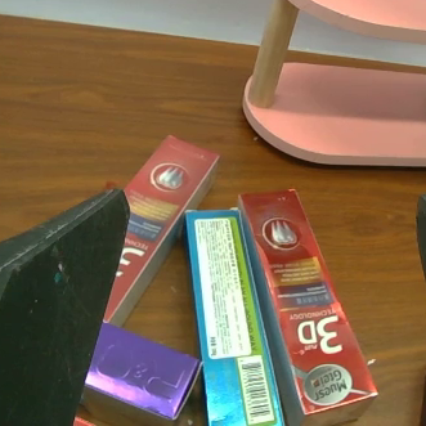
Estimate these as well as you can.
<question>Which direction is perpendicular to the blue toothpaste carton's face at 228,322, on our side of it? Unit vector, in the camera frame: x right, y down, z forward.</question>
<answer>[0.12, -0.62, -0.77]</answer>
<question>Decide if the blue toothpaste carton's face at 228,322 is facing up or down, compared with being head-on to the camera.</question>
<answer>up</answer>
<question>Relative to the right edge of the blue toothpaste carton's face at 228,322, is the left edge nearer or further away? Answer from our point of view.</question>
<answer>nearer</answer>
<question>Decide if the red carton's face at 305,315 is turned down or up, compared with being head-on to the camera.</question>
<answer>up</answer>
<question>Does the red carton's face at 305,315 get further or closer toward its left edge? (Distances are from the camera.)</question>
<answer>closer</answer>
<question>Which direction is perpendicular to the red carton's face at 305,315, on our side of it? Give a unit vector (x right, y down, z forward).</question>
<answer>[0.12, -0.63, -0.77]</answer>
